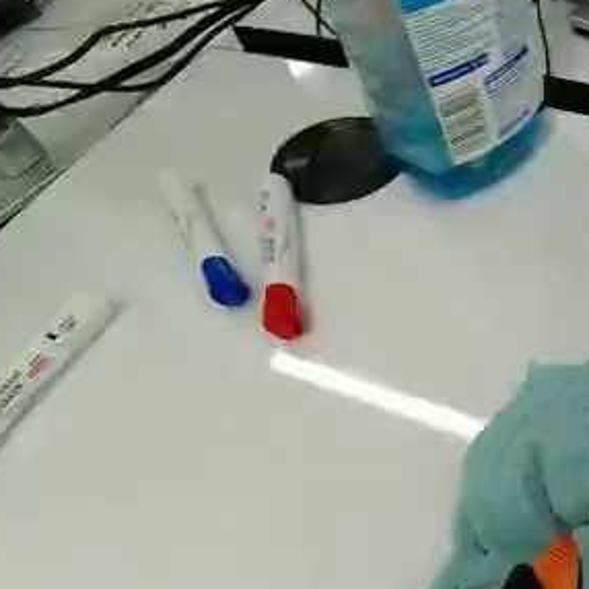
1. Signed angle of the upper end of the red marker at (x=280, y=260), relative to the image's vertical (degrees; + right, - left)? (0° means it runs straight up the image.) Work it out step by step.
Ends: upper (x=277, y=174); lower (x=284, y=339)
Result: -2
